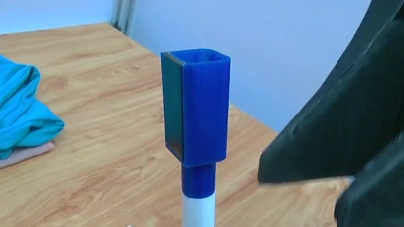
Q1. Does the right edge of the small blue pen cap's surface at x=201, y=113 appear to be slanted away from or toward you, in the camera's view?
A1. Away

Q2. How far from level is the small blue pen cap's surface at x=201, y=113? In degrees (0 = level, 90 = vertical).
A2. 73 deg

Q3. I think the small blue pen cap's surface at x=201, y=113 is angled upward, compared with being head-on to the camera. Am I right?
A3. No

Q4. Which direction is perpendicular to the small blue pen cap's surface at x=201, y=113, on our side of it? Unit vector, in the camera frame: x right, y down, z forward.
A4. [0.36, 0.27, -0.89]

